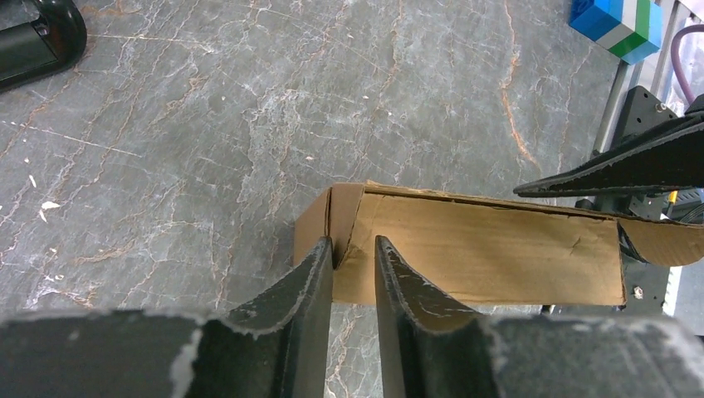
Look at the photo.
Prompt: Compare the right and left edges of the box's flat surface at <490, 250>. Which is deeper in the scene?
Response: Right.

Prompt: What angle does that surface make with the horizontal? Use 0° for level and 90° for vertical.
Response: 8 degrees.

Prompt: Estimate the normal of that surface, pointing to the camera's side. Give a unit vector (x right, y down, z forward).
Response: [0.30, -0.12, -0.95]

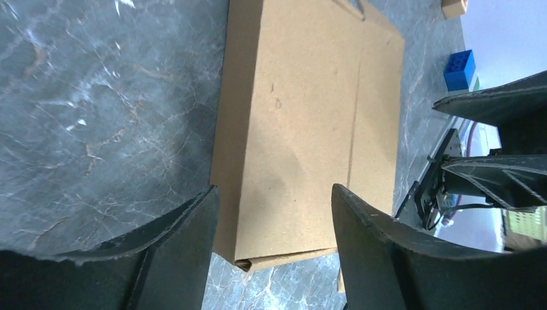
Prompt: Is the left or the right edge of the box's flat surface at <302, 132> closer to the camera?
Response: Left.

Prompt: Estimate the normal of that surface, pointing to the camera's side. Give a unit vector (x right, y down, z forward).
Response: [0.59, 0.01, -0.81]

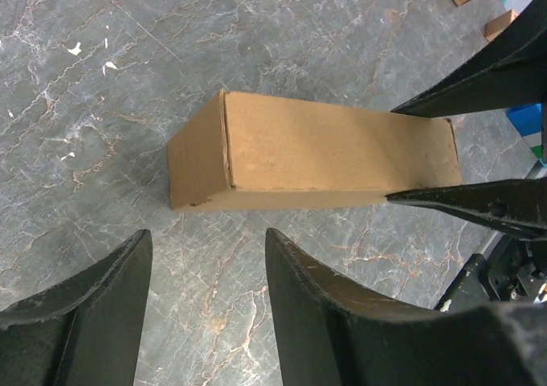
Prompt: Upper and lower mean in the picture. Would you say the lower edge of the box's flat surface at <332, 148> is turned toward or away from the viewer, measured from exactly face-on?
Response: Toward.

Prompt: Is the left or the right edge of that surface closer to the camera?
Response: Left.

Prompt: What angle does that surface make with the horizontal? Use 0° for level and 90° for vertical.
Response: 1 degree.

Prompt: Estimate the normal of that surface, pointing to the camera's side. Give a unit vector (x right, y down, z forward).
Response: [0.56, -0.19, -0.80]

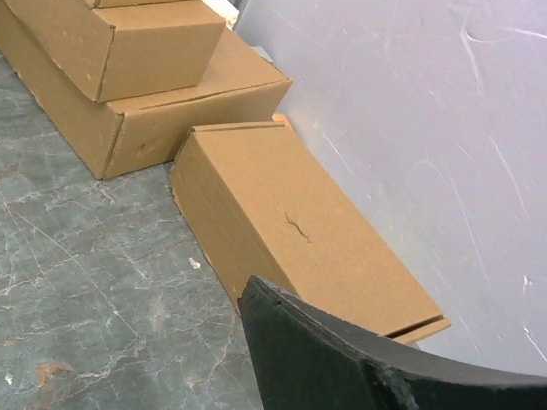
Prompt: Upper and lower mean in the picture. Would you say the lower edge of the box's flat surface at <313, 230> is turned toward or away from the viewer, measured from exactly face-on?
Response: Toward.

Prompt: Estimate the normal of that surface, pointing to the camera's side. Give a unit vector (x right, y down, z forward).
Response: [0.46, -0.64, -0.62]

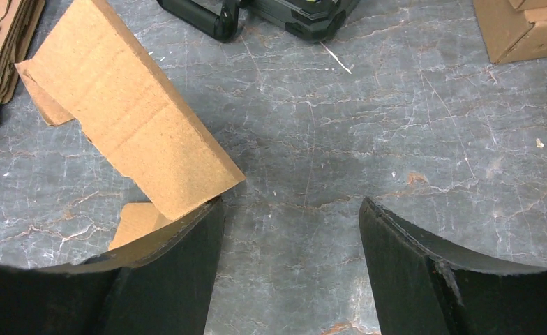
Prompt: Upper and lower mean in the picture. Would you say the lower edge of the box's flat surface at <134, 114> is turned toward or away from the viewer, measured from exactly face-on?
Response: Away.

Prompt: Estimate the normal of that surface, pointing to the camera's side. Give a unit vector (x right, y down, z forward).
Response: [-0.24, 0.46, -0.85]

